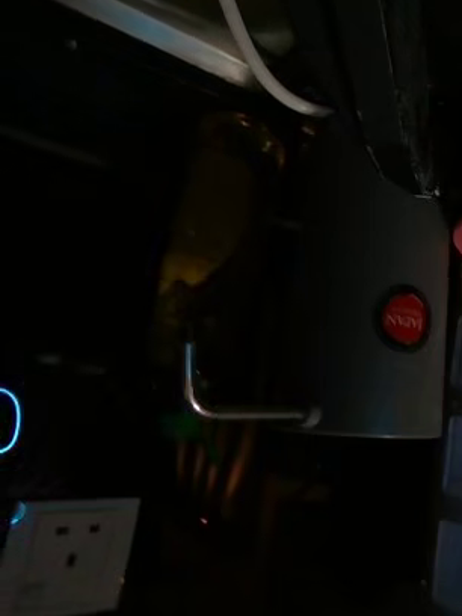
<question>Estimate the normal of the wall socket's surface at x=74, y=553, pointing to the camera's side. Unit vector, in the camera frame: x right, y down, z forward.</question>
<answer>(0.35, -0.05, -0.93)</answer>
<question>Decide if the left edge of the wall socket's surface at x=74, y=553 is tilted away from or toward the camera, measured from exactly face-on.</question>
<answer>toward</answer>
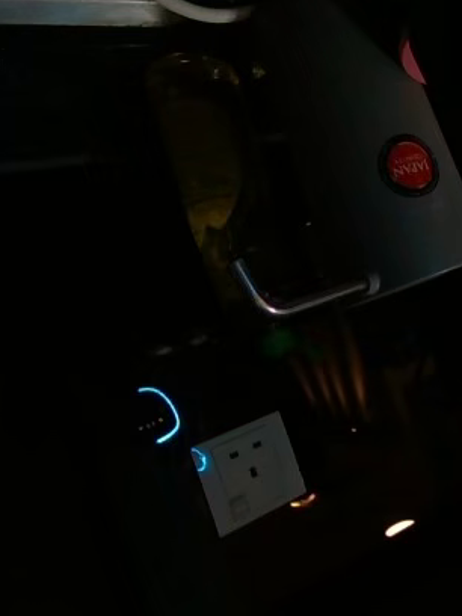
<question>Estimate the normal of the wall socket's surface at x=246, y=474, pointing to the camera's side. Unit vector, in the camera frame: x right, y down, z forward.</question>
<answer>(0.22, -0.12, -0.97)</answer>
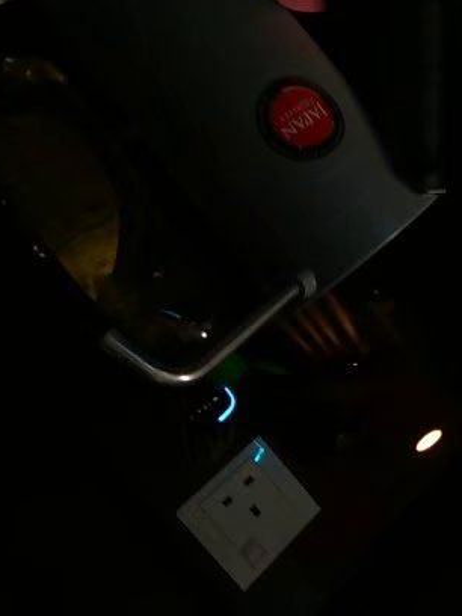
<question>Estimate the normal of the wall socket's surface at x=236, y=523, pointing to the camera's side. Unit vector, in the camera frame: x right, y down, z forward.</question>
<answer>(0.19, -0.14, -0.97)</answer>
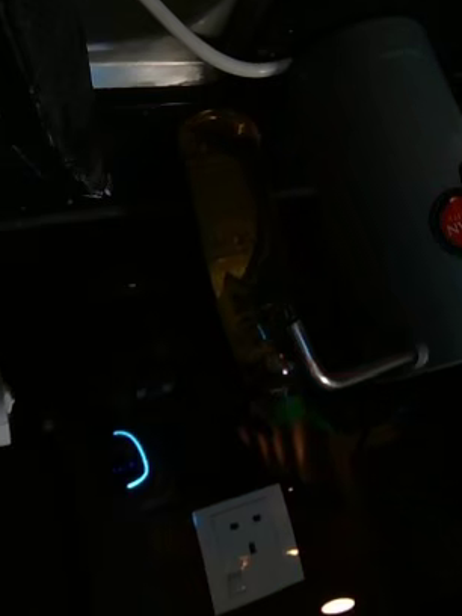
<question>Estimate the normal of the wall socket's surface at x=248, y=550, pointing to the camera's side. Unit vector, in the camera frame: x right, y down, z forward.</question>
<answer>(0.28, -0.21, -0.94)</answer>
